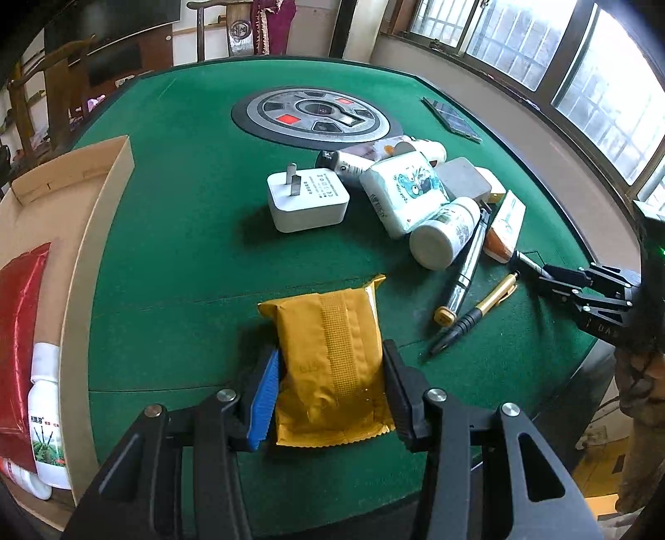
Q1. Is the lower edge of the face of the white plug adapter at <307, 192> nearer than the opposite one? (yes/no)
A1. Yes

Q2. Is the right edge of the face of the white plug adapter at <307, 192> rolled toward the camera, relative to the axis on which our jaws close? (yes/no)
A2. No

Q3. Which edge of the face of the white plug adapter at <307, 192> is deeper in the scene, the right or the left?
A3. Right

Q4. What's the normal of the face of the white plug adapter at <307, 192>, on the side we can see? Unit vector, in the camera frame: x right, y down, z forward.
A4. x=0.20, y=-0.49, z=-0.85

